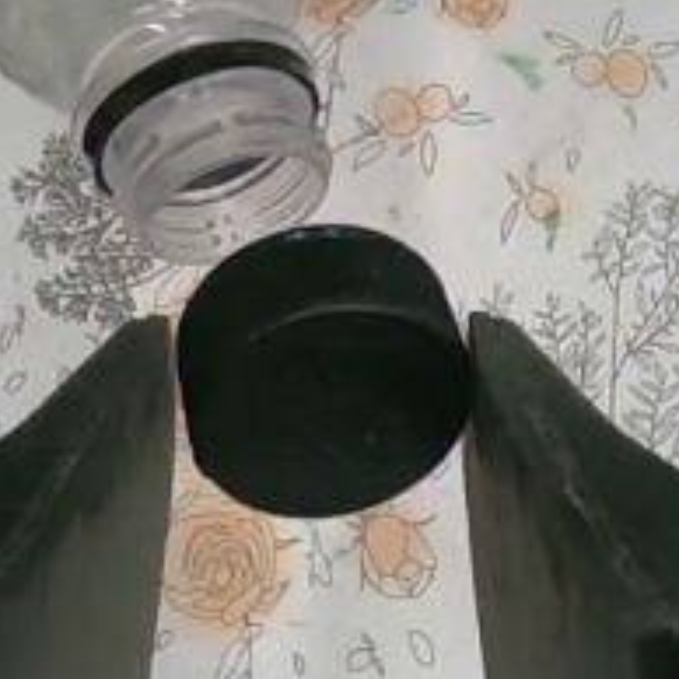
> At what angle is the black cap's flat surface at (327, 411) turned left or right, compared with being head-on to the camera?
7 degrees right
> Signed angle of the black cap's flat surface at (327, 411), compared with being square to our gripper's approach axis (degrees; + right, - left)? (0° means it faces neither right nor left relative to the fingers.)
6
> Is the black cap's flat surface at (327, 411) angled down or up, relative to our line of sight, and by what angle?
41 degrees down
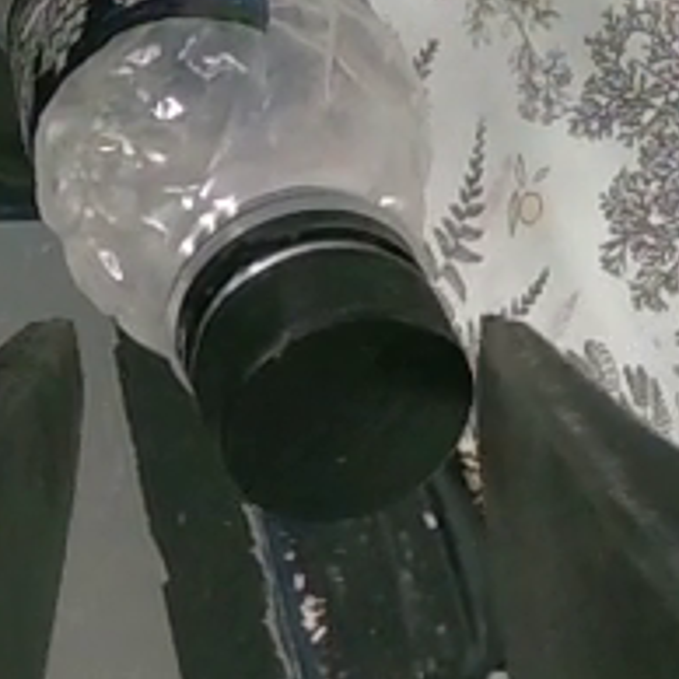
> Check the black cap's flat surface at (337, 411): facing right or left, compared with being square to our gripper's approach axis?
right
